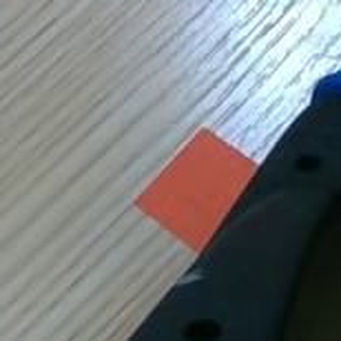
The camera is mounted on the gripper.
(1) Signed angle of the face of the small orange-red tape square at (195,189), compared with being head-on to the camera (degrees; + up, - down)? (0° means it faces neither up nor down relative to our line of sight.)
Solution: 19
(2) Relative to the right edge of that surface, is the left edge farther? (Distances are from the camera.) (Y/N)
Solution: Y
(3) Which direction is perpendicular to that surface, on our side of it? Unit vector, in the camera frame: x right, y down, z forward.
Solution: [-0.28, -0.33, -0.90]
